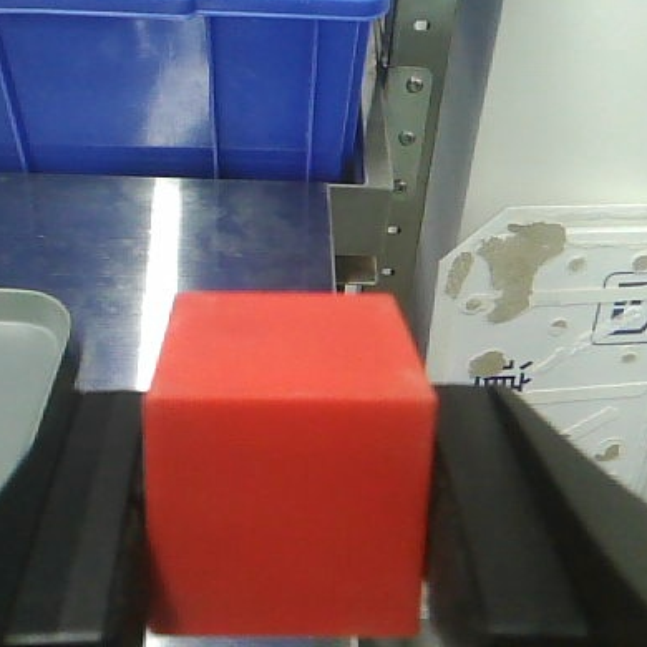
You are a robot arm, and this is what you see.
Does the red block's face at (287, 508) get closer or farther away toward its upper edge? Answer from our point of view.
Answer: Closer
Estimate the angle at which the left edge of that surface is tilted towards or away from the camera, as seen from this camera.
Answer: 5° towards
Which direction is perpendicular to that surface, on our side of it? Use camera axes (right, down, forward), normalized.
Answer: x=0.11, y=0.42, z=-0.90
